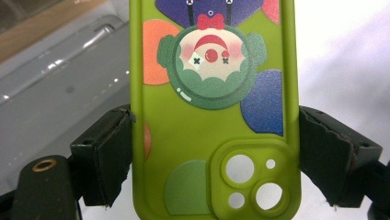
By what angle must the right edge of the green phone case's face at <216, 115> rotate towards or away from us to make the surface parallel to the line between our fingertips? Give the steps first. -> Normal (right, down, forward): [-0.02, -0.01, -1.00]
Line between the fingertips: [1.00, 0.00, 0.00]
Result: Turn it away from us by 1°.
